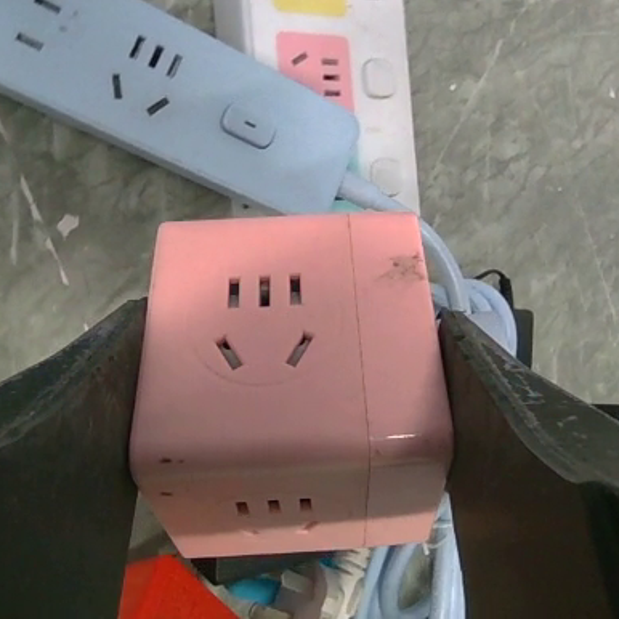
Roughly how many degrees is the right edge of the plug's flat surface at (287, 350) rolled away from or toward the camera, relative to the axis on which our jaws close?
away by 2°
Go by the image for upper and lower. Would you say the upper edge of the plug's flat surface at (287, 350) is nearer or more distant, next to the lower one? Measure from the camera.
more distant
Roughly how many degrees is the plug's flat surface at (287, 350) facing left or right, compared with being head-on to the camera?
left by 1°
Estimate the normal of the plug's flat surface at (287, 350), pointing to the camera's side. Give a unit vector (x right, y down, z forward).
[0.01, -0.51, -0.86]
